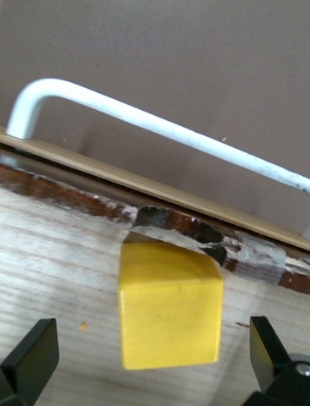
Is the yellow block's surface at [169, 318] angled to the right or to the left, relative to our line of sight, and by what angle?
Right by 6°.
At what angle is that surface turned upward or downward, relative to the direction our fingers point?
Down by 11°.
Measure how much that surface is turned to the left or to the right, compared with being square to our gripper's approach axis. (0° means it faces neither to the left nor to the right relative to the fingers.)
Right by 5°.
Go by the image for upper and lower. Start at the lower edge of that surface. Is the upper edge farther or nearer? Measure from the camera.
Nearer.
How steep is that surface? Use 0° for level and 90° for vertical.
4°.
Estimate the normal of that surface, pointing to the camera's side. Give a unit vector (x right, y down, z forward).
[0.04, 0.29, -0.96]
